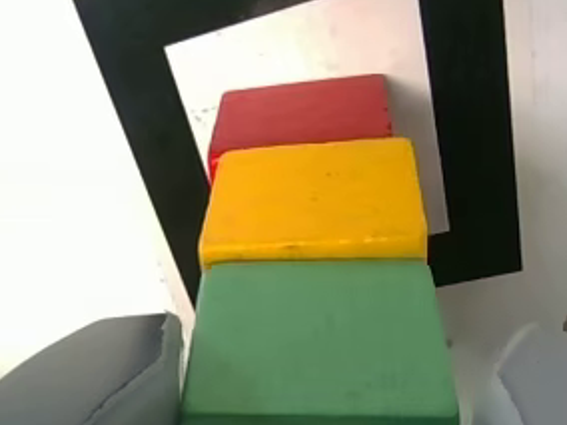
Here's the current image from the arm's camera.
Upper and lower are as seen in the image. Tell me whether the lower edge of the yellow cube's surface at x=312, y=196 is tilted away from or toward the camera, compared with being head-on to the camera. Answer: Toward
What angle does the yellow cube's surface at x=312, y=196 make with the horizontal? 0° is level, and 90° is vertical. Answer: 89 deg
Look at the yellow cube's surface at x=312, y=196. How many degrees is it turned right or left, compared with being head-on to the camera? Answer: 5 deg left
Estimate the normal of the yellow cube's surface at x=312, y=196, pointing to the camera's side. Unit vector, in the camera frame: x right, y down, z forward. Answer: (-0.06, -0.87, -0.49)
